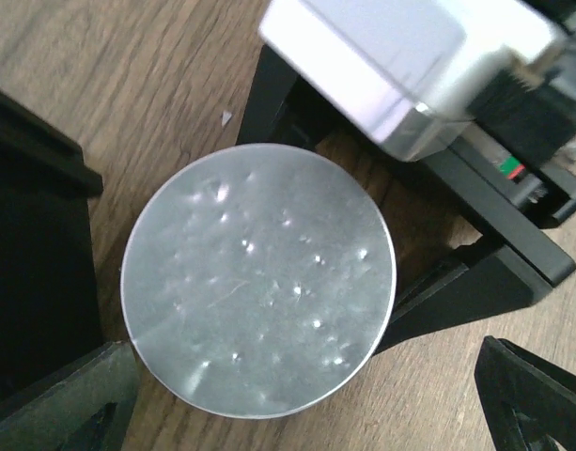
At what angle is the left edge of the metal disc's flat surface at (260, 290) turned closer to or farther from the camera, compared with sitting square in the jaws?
2 deg closer

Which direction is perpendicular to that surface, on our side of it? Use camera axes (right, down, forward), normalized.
x=-0.02, y=-0.30, z=-0.95

